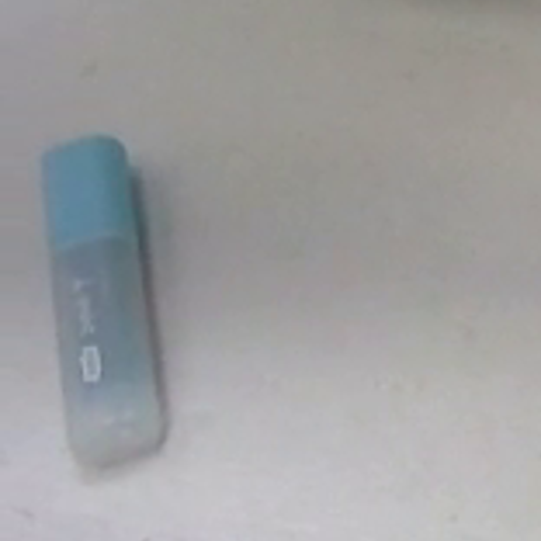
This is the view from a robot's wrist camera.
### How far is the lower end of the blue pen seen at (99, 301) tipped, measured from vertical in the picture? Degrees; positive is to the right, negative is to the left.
7

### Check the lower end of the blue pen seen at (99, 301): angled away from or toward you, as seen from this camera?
toward me

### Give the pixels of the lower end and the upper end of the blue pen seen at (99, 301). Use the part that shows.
(120, 464) and (78, 137)

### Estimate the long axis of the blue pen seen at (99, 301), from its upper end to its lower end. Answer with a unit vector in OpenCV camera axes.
[0.13, 0.80, -0.59]

